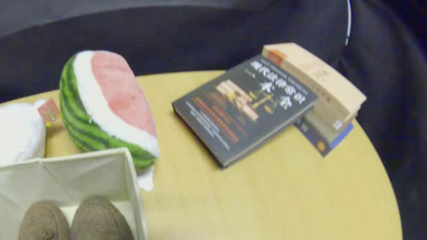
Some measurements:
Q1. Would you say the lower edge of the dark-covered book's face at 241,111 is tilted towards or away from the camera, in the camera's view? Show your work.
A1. Normal (right, down, forward): (-0.04, -0.52, -0.85)
Result: Towards.

